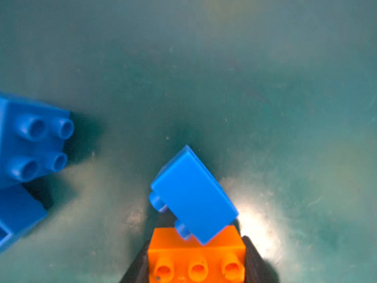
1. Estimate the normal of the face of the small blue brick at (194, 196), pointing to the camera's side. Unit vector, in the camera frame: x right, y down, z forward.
x=0.02, y=0.05, z=-1.00
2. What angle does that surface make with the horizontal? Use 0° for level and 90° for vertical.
2 deg
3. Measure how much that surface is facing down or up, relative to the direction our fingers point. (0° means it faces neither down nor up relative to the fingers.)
up by 21 deg
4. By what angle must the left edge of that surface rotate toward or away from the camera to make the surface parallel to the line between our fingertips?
turn it away from the camera by 2 deg
